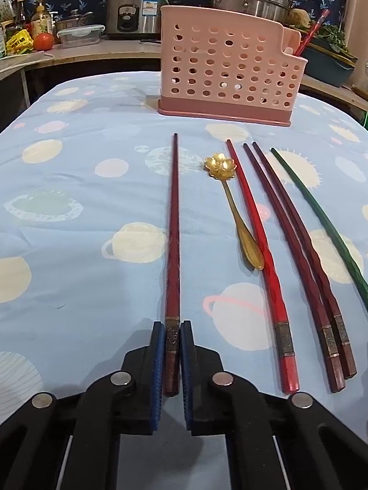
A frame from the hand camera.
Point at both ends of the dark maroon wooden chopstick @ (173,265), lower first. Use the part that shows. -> (170,397) and (175,133)
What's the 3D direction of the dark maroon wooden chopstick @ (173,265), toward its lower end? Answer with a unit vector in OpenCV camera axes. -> [0.01, 0.77, -0.63]
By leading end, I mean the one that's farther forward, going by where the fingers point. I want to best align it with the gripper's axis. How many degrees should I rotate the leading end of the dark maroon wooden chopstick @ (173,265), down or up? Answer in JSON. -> {"turn": "down", "degrees": 39}
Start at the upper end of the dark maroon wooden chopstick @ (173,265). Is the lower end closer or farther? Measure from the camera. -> closer
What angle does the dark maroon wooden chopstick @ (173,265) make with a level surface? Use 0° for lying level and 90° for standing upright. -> 0°
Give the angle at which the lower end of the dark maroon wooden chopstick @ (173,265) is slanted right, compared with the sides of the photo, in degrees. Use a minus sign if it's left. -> -1
